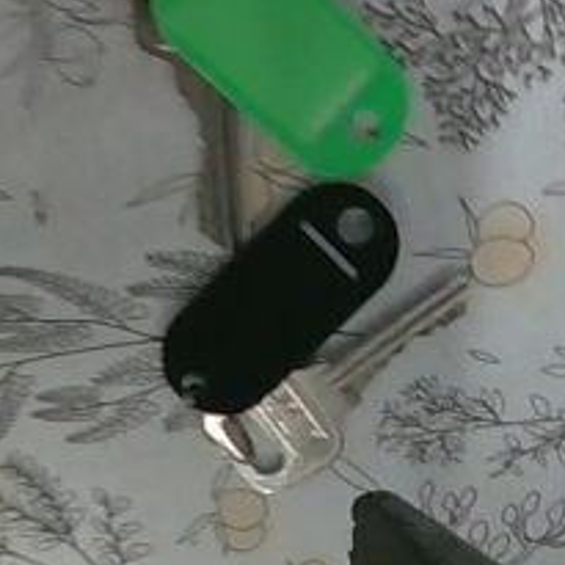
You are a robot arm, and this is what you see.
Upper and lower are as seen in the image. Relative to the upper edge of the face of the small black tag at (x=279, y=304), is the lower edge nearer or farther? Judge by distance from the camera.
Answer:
Farther.
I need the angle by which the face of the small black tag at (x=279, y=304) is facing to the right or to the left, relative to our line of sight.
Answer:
Right by 3°.
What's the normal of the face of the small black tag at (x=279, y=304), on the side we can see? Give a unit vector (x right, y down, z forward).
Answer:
x=0.05, y=0.22, z=-0.97
